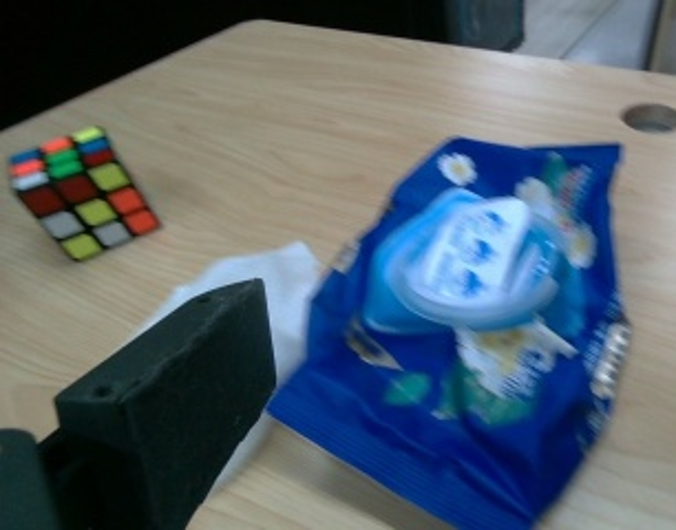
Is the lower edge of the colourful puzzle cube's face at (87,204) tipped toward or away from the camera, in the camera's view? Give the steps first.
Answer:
Normal (right, down, forward): (0.36, 0.52, -0.77)
Result: away from the camera
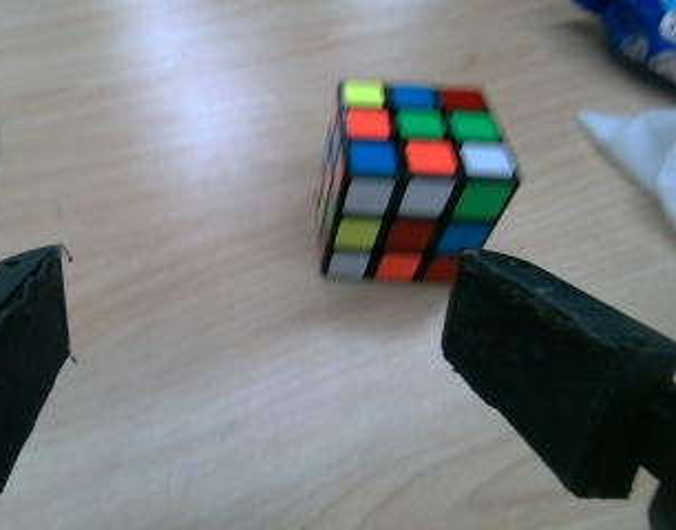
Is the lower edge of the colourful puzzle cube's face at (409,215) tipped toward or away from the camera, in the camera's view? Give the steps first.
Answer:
Normal (right, down, forward): (0.06, 0.76, -0.65)
Result: away from the camera
